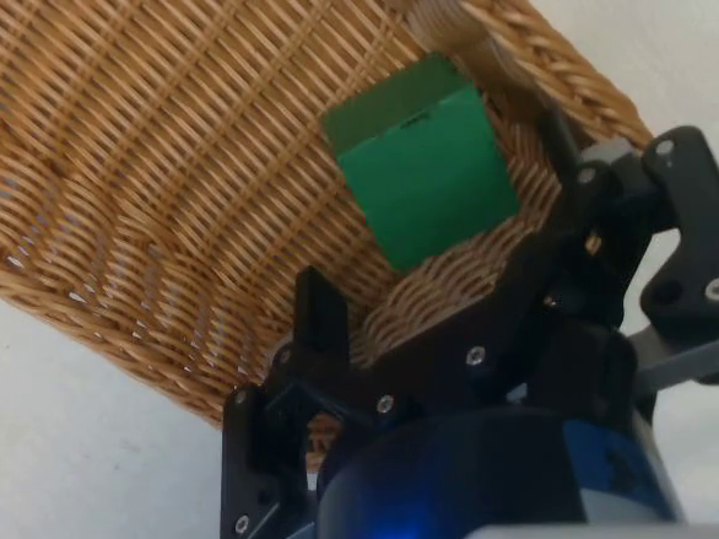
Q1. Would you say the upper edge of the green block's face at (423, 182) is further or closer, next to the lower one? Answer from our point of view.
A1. Closer

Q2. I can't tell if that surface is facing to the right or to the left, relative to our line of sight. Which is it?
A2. Right

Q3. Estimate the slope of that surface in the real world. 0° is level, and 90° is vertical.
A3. 2°

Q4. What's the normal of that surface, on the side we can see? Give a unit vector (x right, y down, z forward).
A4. [0.08, 0.52, -0.85]

